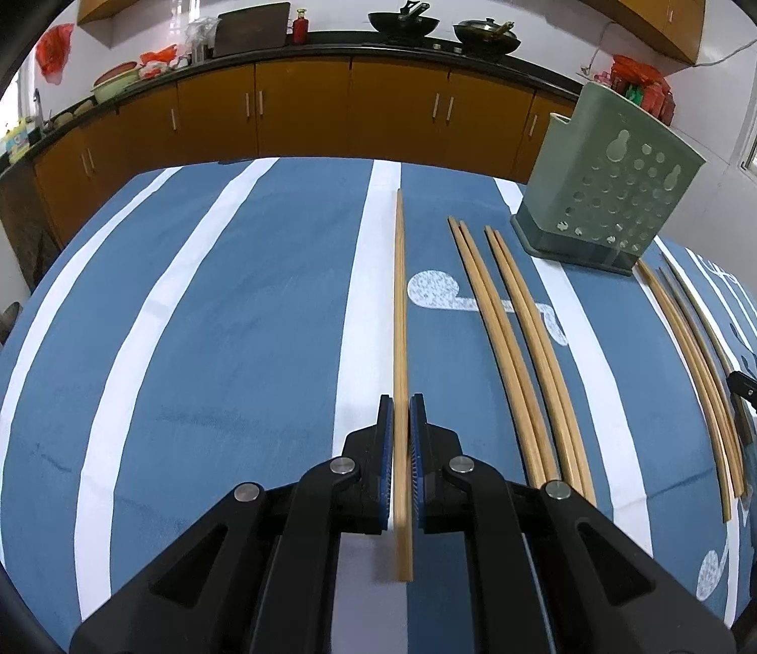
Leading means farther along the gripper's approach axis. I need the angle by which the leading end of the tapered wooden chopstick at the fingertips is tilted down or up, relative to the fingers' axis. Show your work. Ends: upper (x=399, y=189); lower (x=403, y=581)
Axis, lower to upper (right, down, forward): (0.04, -0.78, 0.63)
Fingers: (0.06, -0.27, 0.96)
Result: Up by 36 deg.
